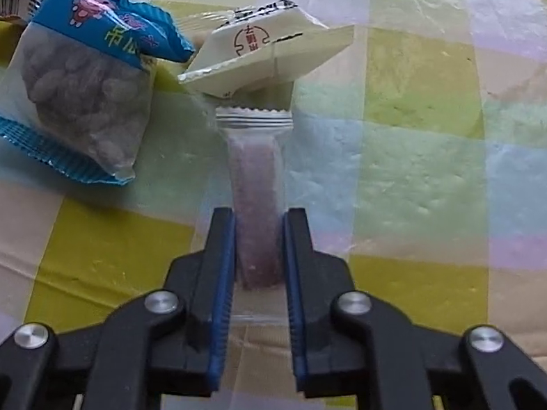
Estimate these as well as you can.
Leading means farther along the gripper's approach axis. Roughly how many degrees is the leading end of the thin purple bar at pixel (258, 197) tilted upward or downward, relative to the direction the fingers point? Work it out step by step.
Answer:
Ends: upper (253, 105); lower (263, 288)
Axis, lower to upper (right, down, forward): [-0.06, -0.99, 0.14]
Fingers: [-0.03, -0.46, 0.89]
Result: Upward by 55°.
